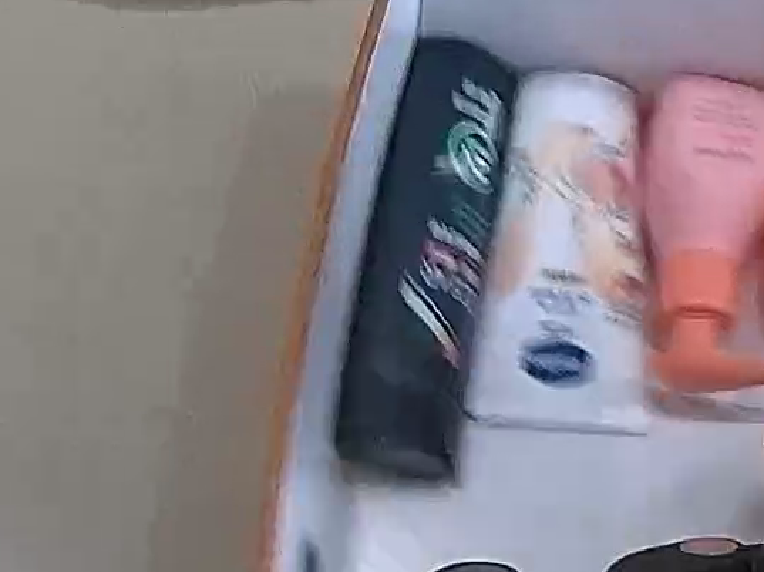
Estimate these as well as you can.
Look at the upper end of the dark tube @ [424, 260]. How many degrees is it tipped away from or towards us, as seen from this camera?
24 degrees away
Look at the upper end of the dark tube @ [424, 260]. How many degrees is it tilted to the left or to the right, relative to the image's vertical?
11 degrees right
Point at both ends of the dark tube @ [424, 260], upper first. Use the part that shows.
[474, 42] and [389, 481]
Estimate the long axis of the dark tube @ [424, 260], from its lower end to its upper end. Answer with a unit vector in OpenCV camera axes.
x=0.19, y=-0.91, z=0.37
